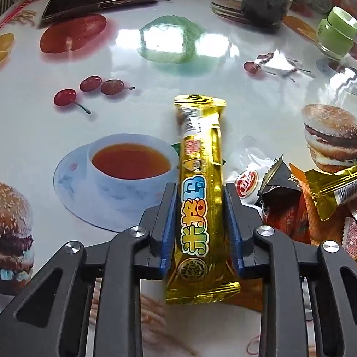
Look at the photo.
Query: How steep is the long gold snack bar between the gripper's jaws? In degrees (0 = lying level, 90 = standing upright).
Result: 6°.
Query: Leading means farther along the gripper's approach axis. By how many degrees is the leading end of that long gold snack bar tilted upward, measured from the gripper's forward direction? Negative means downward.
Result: 38
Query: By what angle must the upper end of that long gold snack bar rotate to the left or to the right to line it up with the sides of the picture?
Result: 0°.
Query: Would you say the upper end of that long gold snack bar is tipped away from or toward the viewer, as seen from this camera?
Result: Away from the viewer.
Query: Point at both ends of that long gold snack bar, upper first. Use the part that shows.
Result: [200, 95] and [200, 303]
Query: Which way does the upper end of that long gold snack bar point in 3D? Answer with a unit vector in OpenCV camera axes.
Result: (0.05, -0.91, 0.42)
